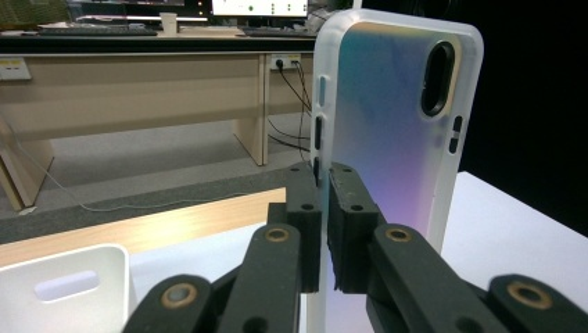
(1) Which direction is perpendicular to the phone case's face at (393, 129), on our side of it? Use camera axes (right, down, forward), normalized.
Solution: [0.23, 0.35, -0.91]
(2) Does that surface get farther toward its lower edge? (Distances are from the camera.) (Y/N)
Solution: Y
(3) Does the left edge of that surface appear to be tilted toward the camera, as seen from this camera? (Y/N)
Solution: Y
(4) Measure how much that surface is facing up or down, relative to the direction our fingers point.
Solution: down by 3 degrees
